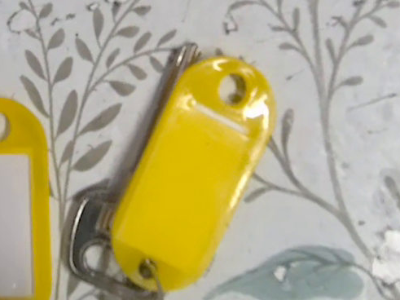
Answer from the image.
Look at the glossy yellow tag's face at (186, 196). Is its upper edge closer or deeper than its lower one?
closer
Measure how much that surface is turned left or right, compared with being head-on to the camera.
right by 12 deg
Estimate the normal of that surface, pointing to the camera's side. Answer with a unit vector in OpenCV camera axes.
[0.22, 0.17, -0.96]
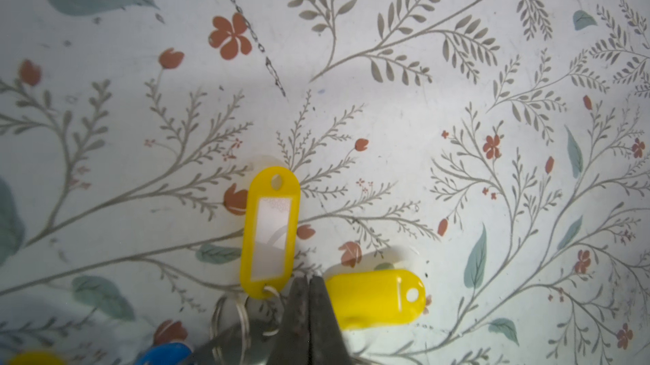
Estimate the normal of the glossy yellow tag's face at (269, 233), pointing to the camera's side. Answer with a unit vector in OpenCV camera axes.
[0.34, 0.14, -0.93]
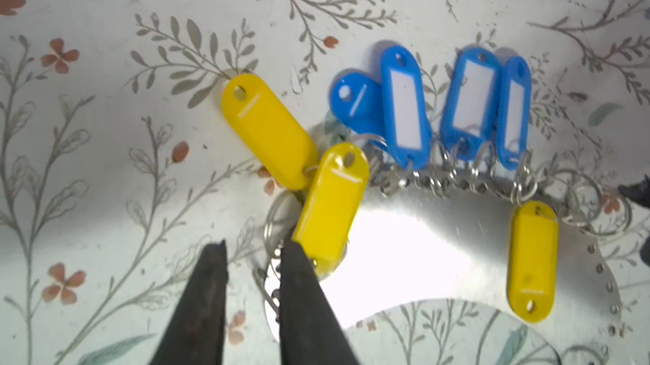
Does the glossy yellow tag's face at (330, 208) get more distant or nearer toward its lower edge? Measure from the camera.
more distant
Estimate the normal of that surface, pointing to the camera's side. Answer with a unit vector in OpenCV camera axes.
[0.39, 0.25, -0.88]
